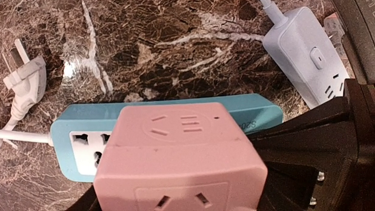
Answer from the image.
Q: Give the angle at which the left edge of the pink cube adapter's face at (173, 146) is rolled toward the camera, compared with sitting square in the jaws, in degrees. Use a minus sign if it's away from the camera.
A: 1
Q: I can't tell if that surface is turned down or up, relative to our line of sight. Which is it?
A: up
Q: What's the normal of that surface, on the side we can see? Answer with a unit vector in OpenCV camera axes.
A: x=0.01, y=-0.92, z=-0.39
